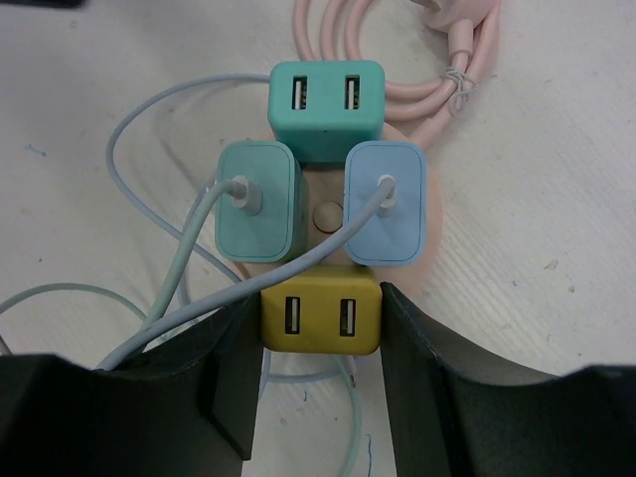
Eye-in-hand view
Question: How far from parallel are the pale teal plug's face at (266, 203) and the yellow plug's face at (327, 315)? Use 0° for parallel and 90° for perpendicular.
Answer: 7°.

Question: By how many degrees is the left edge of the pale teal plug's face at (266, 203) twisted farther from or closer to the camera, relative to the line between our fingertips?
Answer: Farther by 6°.

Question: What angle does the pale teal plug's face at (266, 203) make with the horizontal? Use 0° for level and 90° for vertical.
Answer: 2°.

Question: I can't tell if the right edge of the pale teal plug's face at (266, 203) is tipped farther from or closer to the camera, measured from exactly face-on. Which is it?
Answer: Closer.

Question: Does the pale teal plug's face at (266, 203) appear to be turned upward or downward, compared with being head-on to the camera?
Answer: Up.

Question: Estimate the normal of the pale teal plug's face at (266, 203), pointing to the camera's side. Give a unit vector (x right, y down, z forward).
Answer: [-0.12, -0.09, -0.99]

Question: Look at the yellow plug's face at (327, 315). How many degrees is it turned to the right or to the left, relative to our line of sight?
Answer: 0°.

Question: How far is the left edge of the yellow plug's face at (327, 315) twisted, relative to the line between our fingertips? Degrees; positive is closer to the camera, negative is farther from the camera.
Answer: 0

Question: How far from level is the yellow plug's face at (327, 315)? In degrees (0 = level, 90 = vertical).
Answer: 8°.

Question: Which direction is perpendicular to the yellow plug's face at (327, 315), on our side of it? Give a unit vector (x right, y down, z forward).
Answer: [-0.03, -0.01, -1.00]

